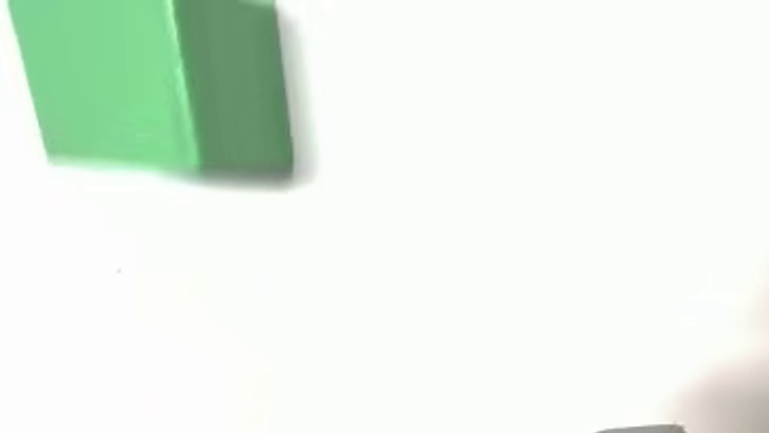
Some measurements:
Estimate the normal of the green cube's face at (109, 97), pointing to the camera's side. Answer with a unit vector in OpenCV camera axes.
[-0.41, 0.11, -0.91]
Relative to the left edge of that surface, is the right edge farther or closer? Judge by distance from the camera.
Closer.
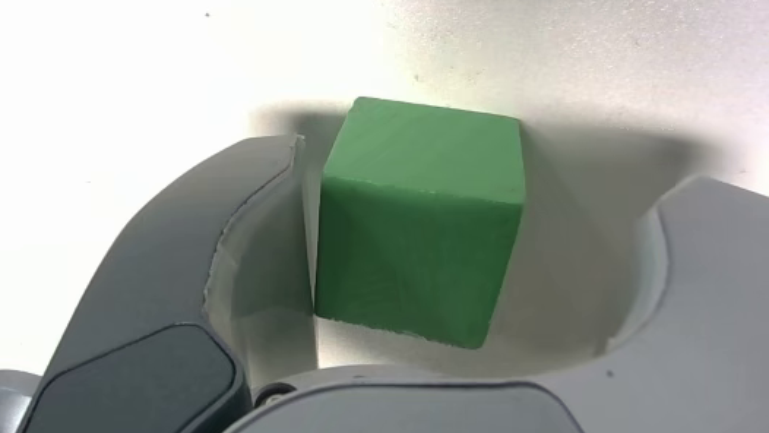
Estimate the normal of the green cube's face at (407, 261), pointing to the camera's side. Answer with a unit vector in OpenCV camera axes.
[-0.11, 0.47, -0.88]
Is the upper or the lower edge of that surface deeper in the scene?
The lower edge.
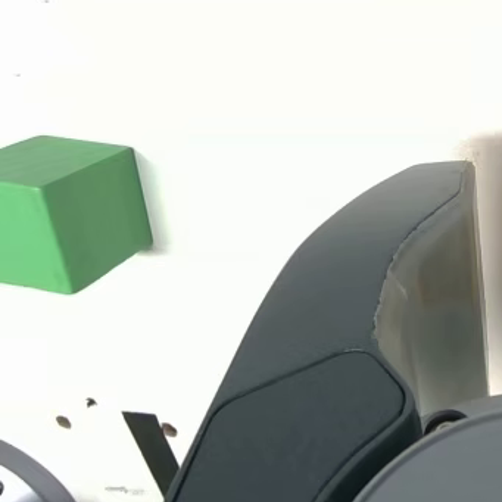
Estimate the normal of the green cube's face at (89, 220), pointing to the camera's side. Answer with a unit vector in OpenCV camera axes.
[0.85, 0.15, -0.50]
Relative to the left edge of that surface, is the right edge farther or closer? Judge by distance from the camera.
Farther.
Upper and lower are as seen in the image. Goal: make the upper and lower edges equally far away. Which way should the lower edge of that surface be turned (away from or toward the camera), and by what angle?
Turn it 10° toward the camera.
